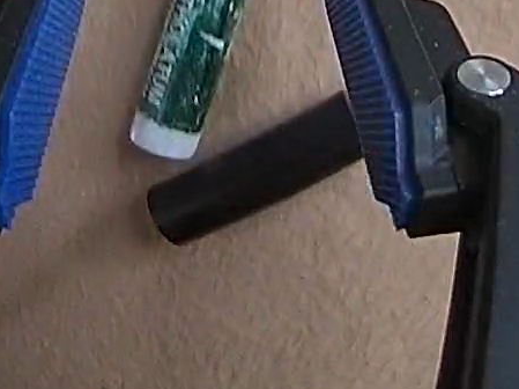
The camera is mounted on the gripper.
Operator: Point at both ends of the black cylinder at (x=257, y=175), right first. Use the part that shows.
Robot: (x=359, y=120) and (x=153, y=224)
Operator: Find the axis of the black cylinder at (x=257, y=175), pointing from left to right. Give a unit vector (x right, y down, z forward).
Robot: x=0.86, y=-0.45, z=-0.23
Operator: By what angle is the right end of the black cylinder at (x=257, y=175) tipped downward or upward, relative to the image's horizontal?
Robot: 27 deg up.
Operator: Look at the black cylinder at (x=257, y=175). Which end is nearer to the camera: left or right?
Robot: Right.
